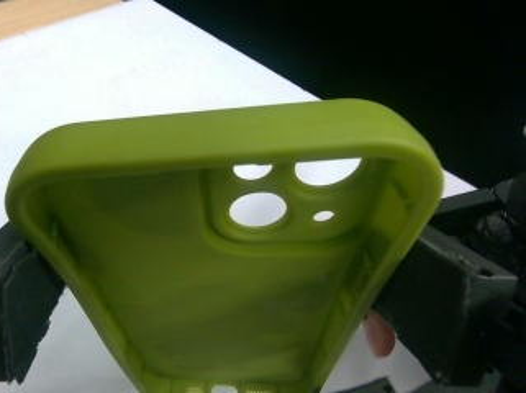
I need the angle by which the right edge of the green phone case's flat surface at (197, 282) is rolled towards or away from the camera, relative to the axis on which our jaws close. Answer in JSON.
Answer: {"direction": "towards", "degrees": 1}
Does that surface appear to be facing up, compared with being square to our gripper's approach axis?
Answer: No
